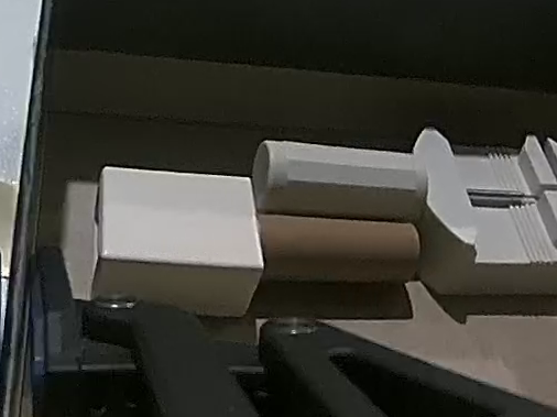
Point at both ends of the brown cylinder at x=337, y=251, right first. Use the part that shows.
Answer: x=419, y=253 and x=255, y=248
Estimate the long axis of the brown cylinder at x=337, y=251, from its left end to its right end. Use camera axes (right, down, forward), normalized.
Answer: x=0.96, y=0.05, z=0.26
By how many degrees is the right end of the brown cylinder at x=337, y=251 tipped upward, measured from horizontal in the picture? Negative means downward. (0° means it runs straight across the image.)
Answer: -2
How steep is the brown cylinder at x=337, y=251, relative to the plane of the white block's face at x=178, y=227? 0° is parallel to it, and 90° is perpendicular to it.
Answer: 1 degree.
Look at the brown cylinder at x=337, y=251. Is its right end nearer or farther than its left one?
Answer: Farther.
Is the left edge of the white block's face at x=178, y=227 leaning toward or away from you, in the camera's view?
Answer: Toward me.
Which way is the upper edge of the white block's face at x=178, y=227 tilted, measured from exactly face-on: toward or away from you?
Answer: Away from me.
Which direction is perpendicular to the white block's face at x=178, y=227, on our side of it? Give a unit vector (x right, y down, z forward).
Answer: x=0.24, y=-0.67, z=-0.70
